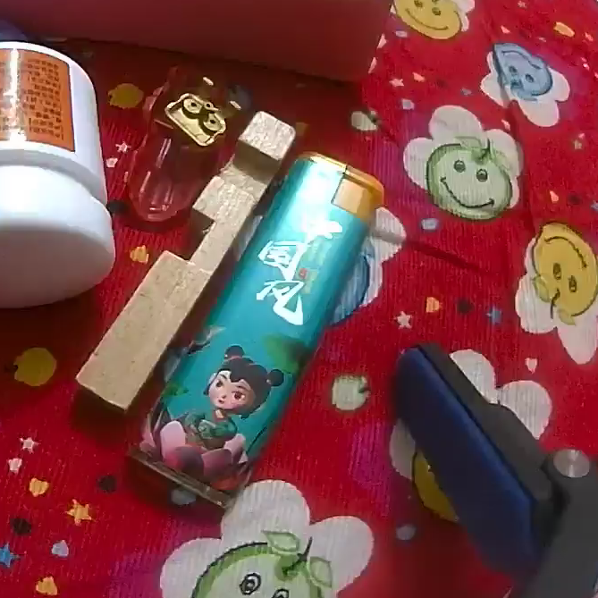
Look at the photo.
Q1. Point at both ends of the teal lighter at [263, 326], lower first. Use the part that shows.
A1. [175, 484] and [342, 162]

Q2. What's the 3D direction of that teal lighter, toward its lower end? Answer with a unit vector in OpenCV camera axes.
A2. x=-0.39, y=0.82, z=-0.42

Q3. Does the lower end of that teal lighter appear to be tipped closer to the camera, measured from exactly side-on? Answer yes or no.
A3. yes

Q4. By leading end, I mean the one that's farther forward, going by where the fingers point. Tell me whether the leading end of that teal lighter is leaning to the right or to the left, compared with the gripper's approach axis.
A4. right

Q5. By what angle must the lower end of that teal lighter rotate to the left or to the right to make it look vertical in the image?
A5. turn it 27° right

